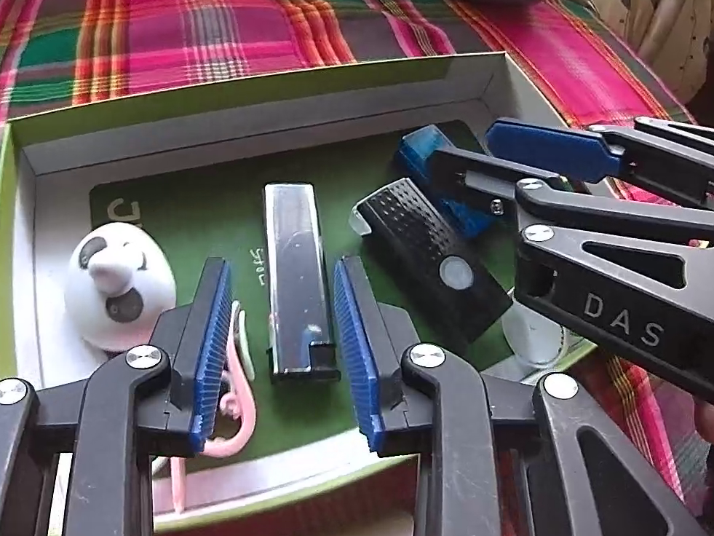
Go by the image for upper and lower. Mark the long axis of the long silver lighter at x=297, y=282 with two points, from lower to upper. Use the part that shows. x=305, y=383 and x=288, y=181
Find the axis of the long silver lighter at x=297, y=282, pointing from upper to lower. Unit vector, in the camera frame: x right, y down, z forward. x=0.15, y=0.89, z=-0.42
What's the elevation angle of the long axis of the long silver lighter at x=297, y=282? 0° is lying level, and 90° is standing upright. 0 degrees
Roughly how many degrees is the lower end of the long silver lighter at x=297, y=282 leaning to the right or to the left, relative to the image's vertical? 5 degrees to the right
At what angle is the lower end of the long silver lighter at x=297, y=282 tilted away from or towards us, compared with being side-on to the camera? 25 degrees towards us
